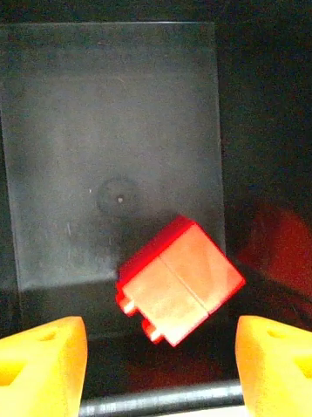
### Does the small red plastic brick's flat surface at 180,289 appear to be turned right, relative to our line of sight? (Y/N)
Y

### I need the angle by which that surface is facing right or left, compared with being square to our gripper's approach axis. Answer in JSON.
{"direction": "right", "degrees": 5}

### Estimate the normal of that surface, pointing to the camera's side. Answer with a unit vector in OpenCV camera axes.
x=0.07, y=0.02, z=-1.00

